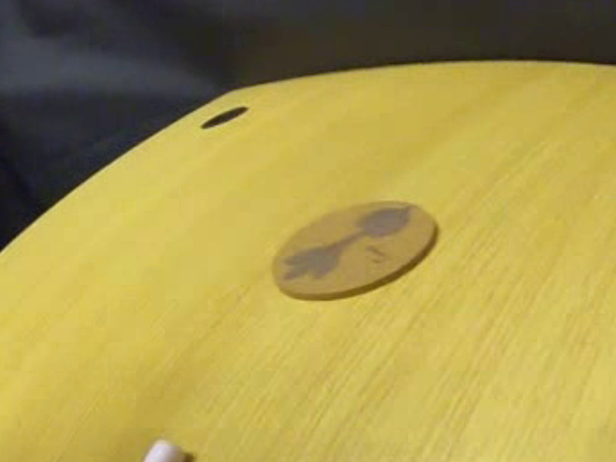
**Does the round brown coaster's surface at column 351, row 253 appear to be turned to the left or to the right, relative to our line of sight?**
Left.

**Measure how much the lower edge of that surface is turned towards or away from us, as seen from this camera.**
Towards by 54 degrees.

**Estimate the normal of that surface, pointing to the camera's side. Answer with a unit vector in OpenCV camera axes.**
x=-0.35, y=-0.79, z=-0.50

